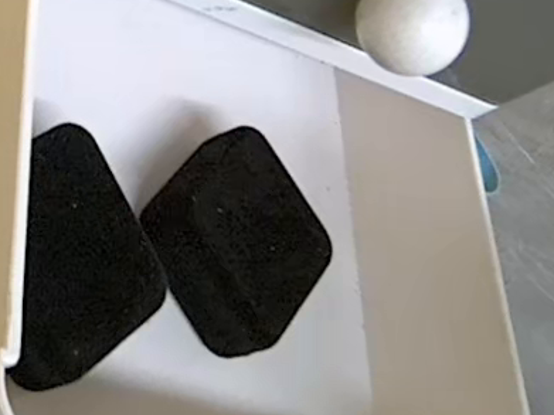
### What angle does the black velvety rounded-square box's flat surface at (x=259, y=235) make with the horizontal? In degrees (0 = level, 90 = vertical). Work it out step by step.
Normal (right, down, forward): x=0.71, y=-0.20, z=-0.67
Up: x=0.73, y=-0.33, z=-0.60
Result: 9°.

